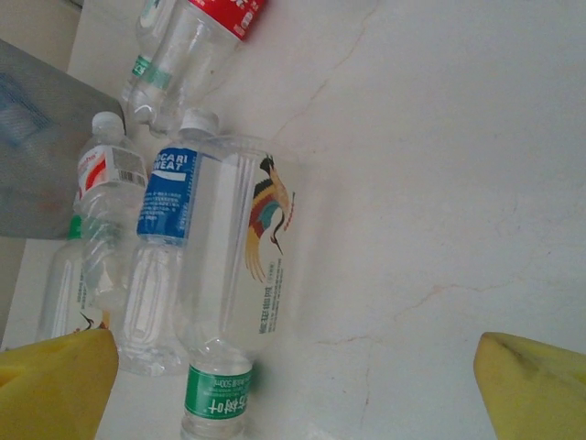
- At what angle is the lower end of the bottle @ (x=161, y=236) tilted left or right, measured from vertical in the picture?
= 11° left.
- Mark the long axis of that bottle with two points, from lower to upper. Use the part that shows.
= (x=135, y=374) and (x=187, y=106)
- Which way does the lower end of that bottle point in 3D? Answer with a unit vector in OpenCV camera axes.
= x=-0.12, y=0.97, z=-0.19
